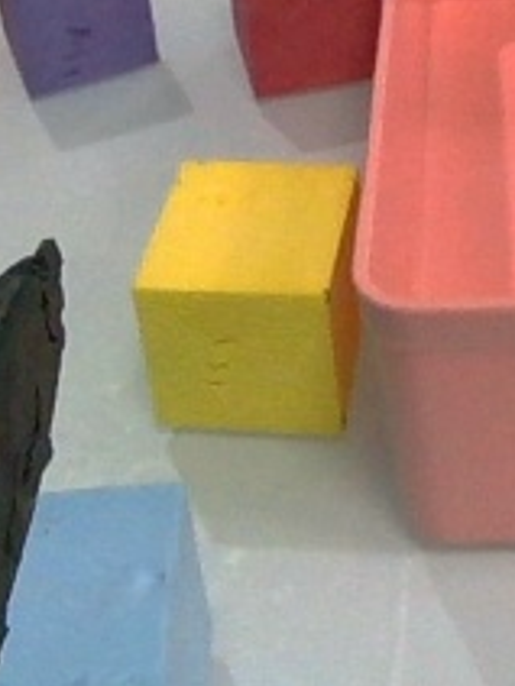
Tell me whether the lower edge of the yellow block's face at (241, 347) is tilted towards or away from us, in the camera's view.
Away.
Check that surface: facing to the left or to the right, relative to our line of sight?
Left.
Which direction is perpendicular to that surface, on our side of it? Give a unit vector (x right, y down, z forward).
[-0.20, 0.71, -0.68]
